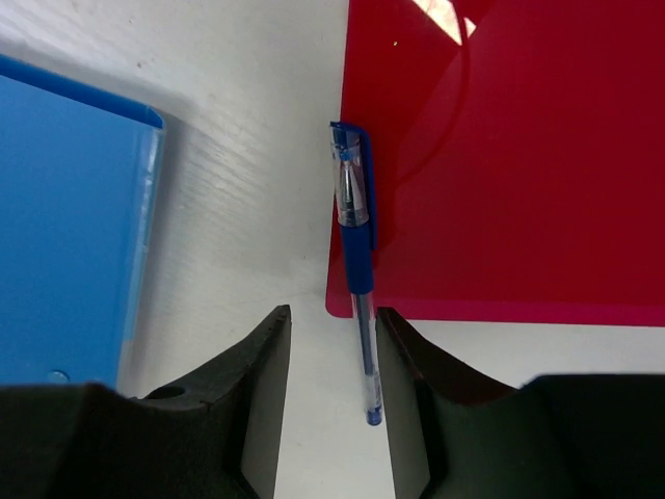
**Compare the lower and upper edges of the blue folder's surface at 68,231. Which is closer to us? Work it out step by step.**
Normal (right, down, forward): [-0.02, 0.47, -0.88]
Result: Upper

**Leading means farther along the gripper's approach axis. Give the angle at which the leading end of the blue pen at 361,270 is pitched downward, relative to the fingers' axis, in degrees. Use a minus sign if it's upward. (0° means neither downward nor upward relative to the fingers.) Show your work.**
Ends: upper 347,121; lower 374,424
Axis, lower to upper (right, down, forward): [-0.11, -0.83, -0.54]
Fingers: [0.00, -0.74, 0.67]
Result: -75

